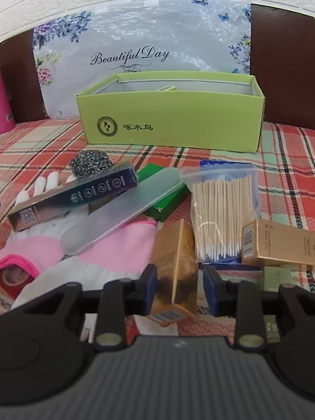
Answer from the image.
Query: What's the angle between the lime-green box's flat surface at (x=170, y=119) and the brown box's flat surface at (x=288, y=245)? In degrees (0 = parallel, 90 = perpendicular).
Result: 72 deg
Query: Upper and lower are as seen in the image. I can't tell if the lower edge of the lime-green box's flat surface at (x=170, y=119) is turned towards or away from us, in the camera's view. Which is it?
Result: away from us
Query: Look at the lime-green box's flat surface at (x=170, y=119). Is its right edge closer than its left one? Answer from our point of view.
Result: yes
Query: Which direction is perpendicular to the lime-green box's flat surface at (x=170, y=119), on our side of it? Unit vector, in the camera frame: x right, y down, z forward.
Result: (-0.24, 0.71, -0.66)
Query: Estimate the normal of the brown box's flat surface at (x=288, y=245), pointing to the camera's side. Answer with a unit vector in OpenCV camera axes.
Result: (0.20, -0.36, -0.91)
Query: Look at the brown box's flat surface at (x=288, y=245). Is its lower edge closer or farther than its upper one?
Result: closer
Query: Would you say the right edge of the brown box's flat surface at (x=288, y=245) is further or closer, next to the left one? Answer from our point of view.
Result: further
